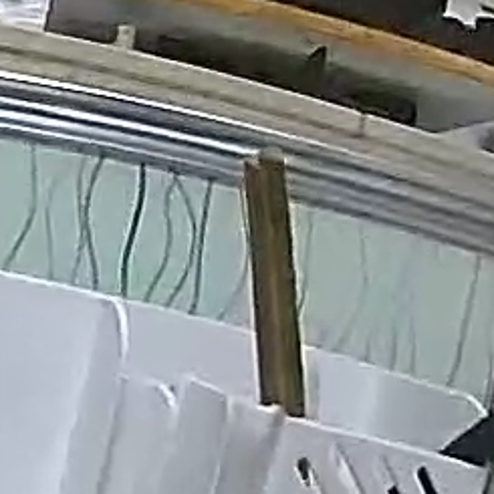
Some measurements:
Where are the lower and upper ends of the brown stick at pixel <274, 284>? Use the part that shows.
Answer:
<282, 414> and <261, 154>
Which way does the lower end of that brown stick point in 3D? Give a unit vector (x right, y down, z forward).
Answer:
x=0.06, y=0.86, z=0.51
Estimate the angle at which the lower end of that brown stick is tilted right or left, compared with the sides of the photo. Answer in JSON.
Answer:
{"direction": "right", "degrees": 5}
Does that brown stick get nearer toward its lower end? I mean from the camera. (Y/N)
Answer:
N
